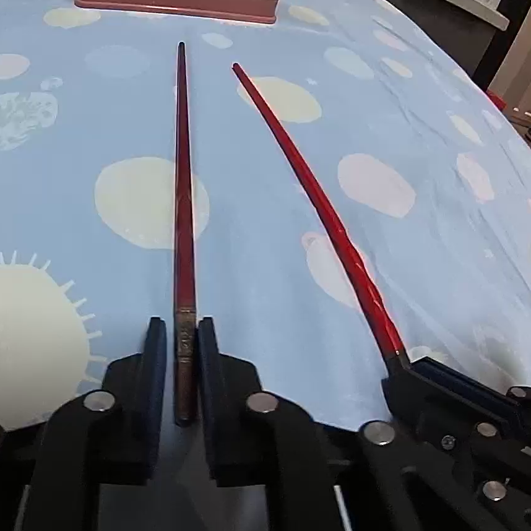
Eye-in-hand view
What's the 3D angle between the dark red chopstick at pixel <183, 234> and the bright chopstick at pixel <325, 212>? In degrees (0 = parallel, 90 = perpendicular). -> 13°
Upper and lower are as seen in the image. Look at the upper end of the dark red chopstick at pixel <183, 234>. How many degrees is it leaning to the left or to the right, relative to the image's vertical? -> left by 1°
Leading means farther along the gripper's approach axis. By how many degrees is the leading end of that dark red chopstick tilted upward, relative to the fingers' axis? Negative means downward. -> 38
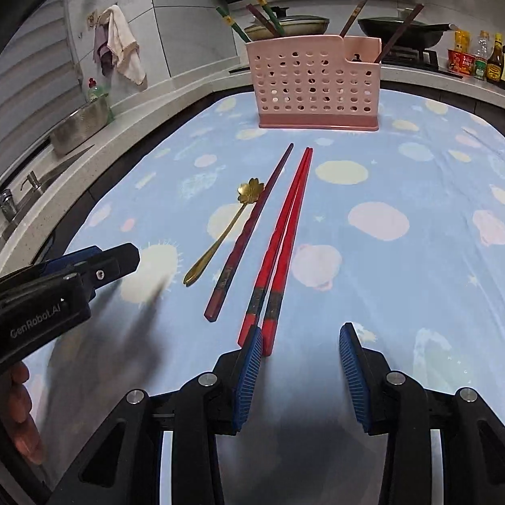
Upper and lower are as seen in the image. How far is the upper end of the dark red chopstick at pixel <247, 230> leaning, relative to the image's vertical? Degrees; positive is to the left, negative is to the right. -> -25
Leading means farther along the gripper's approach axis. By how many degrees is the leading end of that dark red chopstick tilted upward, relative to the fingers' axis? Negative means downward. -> 39
